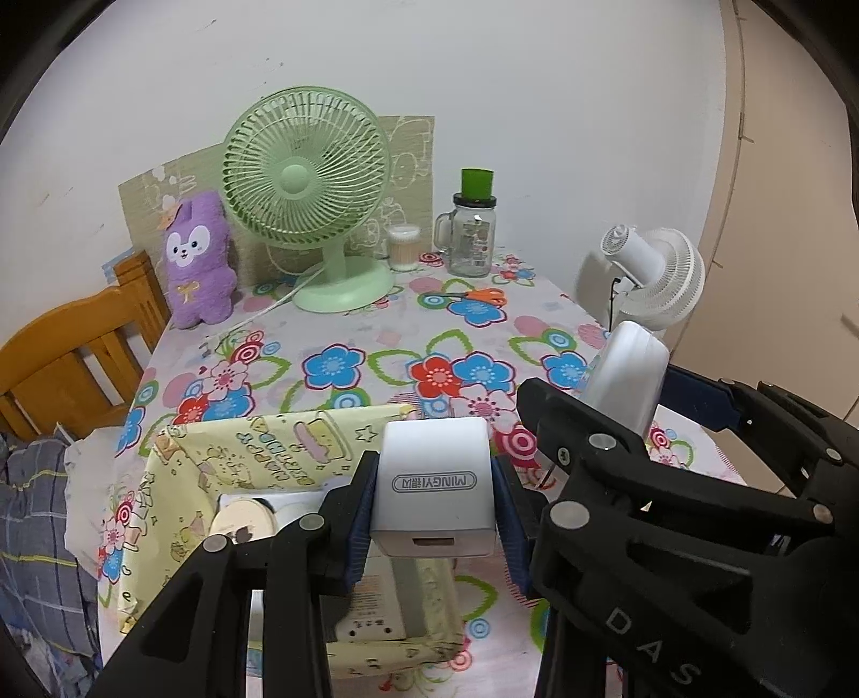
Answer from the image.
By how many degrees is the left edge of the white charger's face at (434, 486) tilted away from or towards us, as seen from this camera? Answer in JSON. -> {"direction": "away", "degrees": 8}
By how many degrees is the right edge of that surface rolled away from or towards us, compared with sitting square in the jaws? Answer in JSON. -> {"direction": "towards", "degrees": 8}
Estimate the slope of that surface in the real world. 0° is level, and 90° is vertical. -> 8°.
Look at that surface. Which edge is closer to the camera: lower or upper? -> Lower.
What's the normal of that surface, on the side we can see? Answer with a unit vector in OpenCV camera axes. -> x=-0.13, y=-0.76, z=-0.64
